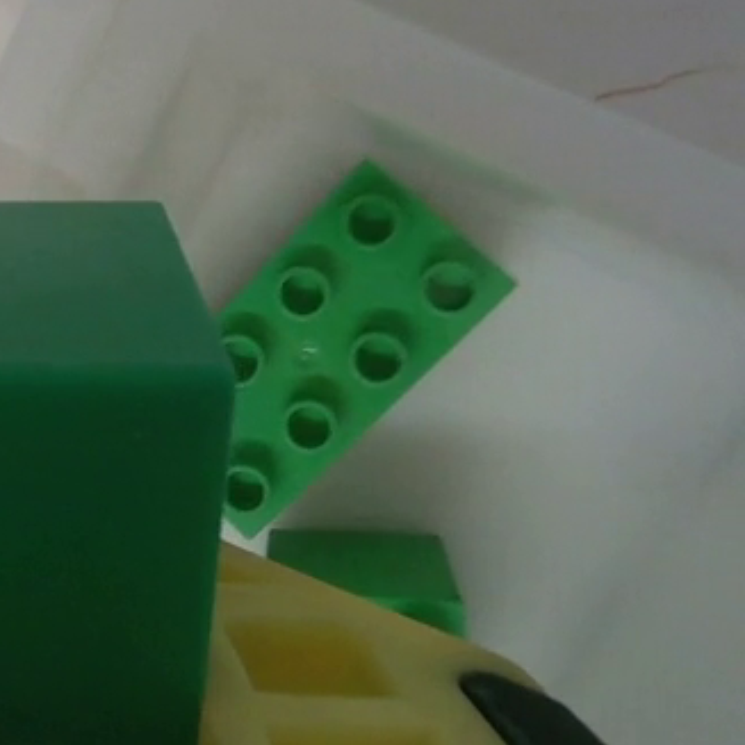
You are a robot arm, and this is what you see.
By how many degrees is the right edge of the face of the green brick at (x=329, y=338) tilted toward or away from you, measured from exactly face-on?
0°
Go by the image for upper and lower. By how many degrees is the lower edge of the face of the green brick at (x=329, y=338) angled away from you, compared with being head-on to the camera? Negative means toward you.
4
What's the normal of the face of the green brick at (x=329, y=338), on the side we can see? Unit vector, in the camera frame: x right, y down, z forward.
x=0.03, y=0.10, z=-0.99
